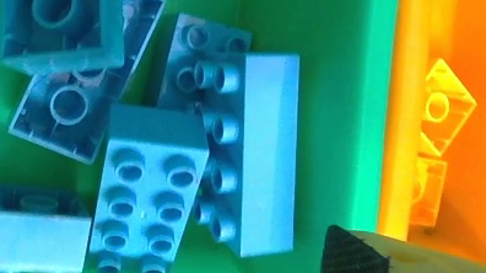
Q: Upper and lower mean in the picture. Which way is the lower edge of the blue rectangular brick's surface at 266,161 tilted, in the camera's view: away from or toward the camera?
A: away from the camera
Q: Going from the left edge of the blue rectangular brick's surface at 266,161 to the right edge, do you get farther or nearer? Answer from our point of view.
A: farther
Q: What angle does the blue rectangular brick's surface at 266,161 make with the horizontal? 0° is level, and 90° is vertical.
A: 0 deg
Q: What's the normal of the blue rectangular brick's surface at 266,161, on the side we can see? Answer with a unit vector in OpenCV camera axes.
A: [0.44, 0.18, -0.88]
